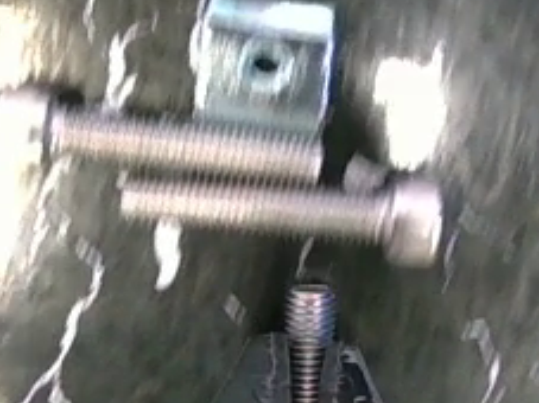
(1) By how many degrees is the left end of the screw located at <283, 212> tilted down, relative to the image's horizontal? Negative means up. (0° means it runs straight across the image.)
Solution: -5
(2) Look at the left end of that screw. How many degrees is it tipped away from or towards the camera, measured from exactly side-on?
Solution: Towards by 1 deg.
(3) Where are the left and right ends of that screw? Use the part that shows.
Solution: <121, 198> and <442, 226>
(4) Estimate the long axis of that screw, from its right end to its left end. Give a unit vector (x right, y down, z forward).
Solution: [-1.00, -0.09, 0.00]
